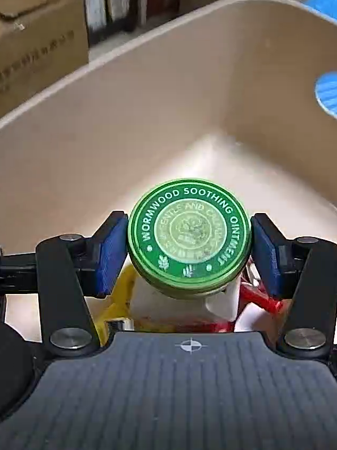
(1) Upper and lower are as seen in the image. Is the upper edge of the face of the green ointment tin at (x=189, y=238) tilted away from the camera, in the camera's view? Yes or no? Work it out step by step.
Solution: Normal (right, down, forward): (-0.09, -0.44, -0.89)
Result: Yes.
